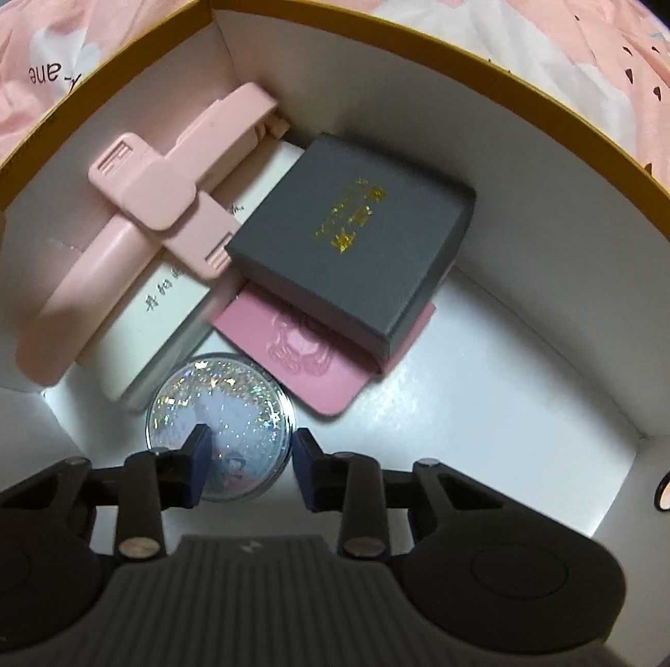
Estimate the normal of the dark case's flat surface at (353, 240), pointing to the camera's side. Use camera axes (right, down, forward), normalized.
(-0.11, -0.30, -0.95)
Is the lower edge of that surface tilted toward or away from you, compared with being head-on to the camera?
Toward
